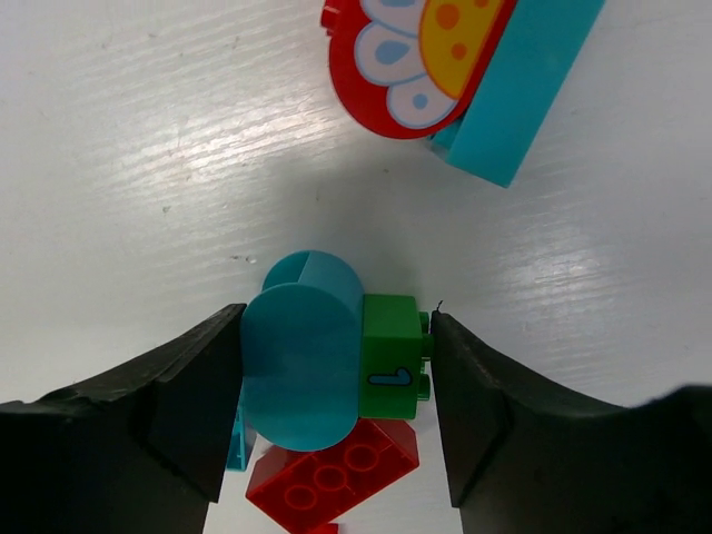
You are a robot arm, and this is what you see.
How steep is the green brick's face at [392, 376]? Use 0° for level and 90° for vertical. 5°.
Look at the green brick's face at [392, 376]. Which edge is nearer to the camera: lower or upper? Upper.
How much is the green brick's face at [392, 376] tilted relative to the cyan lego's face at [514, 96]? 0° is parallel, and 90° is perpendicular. 6°.
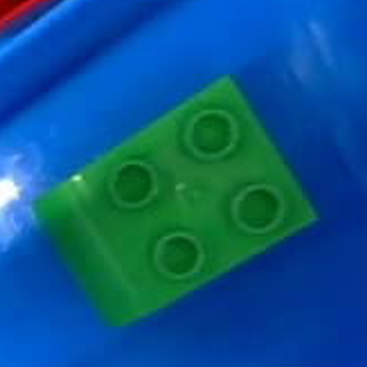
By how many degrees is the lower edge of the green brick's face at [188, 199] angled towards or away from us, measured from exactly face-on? Away by 3°.
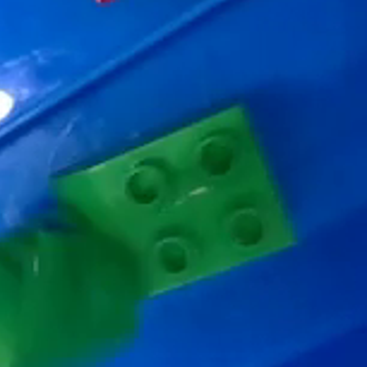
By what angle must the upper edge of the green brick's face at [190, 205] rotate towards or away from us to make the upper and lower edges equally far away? Turn it away from us by 10°.
